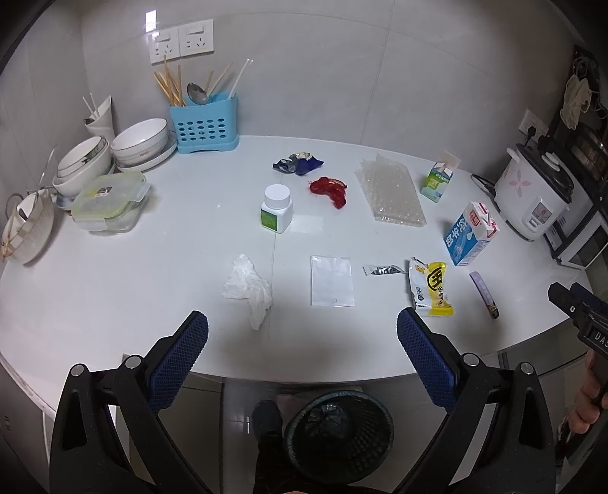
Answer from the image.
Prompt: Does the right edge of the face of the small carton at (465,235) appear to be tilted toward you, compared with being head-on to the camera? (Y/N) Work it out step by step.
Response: Normal (right, down, forward): x=-0.99, y=0.02, z=-0.13
Result: Y

